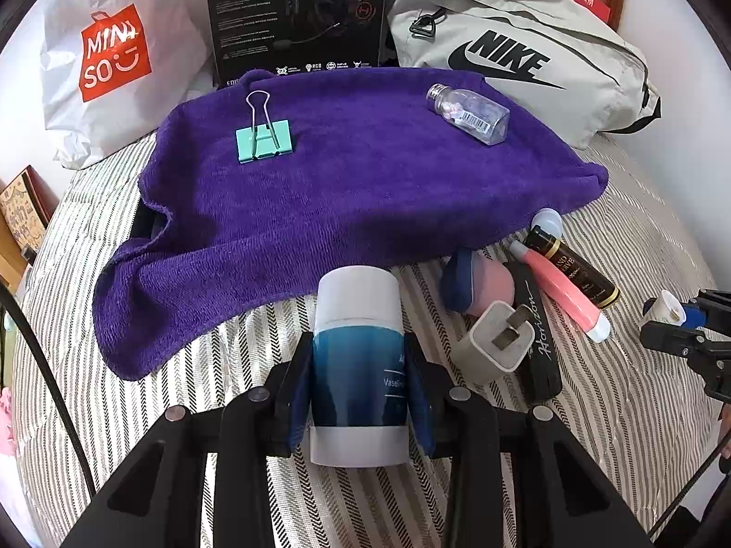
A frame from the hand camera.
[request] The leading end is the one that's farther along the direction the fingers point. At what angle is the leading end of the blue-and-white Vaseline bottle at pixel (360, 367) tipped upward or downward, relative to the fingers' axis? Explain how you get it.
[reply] Ends: upper (361, 265); lower (358, 467)
Axis, lower to upper (right, down, forward): (0.00, -0.90, 0.43)
Fingers: (-0.04, -0.28, 0.96)
Result: 48° up
